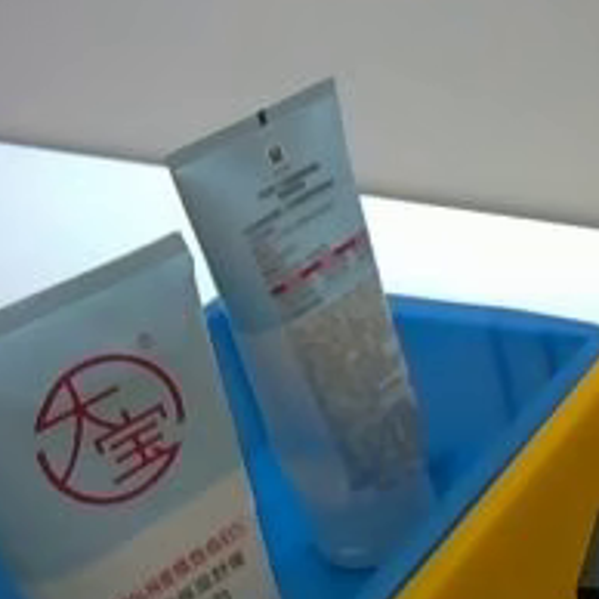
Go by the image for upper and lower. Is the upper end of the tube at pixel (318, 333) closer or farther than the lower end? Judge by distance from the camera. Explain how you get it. Ends: upper (244, 93); lower (389, 560)
Axis, lower to upper (right, down, forward): x=-0.23, y=-0.81, z=-0.54
Result: closer
